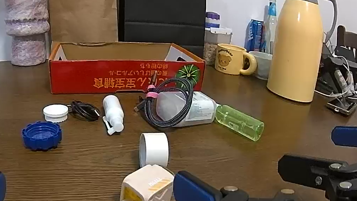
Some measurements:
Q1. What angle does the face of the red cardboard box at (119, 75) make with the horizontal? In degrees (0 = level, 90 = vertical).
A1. 88 degrees

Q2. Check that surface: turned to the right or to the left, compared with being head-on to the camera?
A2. to the right

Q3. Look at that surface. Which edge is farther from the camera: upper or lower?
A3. the lower edge

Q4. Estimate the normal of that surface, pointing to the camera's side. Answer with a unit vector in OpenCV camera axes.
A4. x=0.33, y=0.42, z=-0.84

